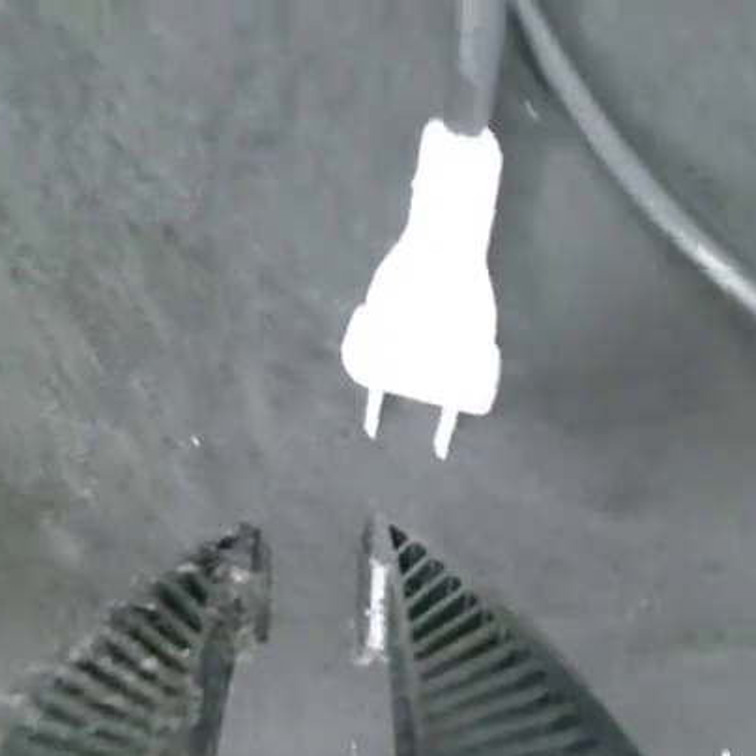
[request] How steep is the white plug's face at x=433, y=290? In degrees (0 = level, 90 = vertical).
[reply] 7 degrees
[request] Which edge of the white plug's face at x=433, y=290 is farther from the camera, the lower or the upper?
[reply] lower
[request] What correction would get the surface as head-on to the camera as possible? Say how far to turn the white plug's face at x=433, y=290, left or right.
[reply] 0 degrees
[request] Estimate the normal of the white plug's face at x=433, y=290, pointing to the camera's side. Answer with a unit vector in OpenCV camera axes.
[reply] [-0.06, 0.41, -0.91]
